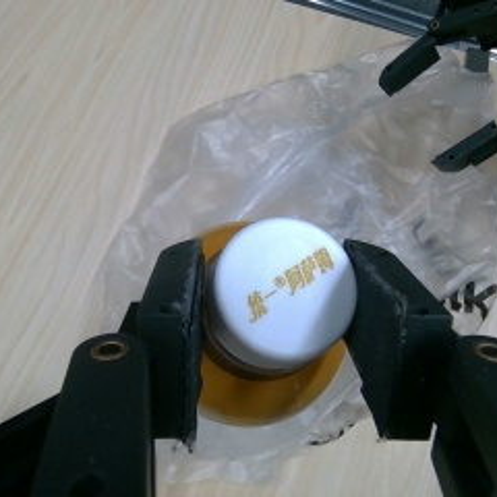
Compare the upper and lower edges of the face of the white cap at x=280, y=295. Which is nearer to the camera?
Lower.
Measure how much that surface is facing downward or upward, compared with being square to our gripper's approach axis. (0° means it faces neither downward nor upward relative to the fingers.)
32 deg up.
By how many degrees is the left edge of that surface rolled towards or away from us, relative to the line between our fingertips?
10 deg towards.
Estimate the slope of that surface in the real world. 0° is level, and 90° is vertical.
11 deg.
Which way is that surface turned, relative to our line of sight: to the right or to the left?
Right.
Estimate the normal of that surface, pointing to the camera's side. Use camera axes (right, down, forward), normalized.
x=0.21, y=-0.25, z=-0.94
